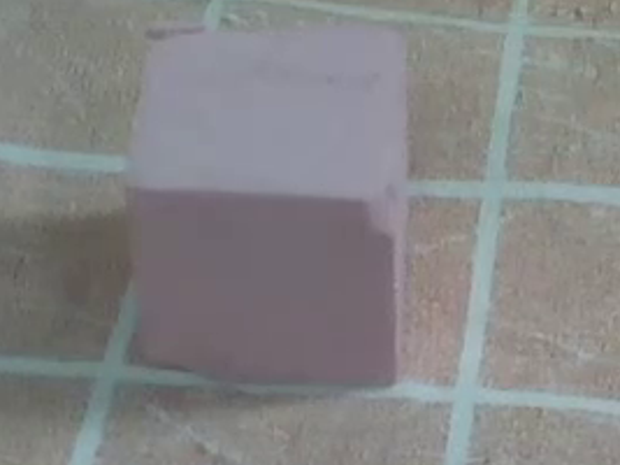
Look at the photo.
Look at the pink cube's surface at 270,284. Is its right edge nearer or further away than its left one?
nearer
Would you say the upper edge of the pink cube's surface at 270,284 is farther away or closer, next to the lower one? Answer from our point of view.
closer
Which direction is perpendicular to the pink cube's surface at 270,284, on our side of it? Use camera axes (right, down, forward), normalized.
(-0.14, 0.70, -0.70)
